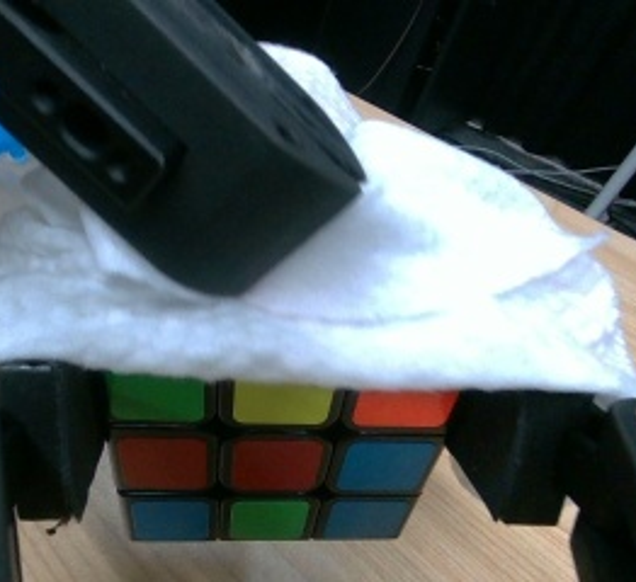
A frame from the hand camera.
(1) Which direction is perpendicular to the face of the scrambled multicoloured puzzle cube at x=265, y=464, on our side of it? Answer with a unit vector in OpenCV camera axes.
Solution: [0.18, 0.57, -0.80]
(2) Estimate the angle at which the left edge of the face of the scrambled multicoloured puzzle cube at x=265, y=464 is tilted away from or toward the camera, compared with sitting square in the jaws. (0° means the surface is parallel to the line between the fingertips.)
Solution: toward by 1°
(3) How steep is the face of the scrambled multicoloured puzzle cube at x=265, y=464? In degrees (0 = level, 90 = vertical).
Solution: 82°
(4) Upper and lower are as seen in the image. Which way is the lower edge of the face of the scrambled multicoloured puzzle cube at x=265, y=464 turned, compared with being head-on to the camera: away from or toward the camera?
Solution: away
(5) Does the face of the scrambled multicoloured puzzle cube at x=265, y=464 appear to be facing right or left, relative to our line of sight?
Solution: right
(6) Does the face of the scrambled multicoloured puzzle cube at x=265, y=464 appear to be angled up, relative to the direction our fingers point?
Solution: no
